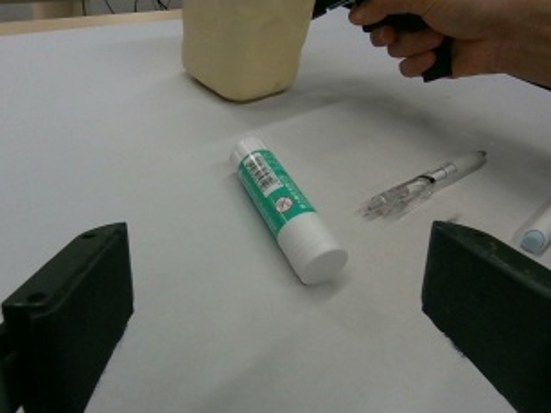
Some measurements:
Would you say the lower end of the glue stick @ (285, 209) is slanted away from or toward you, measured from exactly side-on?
Toward.

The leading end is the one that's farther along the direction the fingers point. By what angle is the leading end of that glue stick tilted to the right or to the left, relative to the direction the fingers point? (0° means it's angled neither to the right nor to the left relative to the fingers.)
Left by 25 deg.

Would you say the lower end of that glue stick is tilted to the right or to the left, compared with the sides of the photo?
Right.

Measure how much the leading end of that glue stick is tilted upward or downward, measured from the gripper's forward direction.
Up by 30 deg.

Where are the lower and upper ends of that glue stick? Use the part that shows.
(330, 278) and (241, 141)

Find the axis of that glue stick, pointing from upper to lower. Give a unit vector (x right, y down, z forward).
x=0.42, y=0.66, z=-0.62

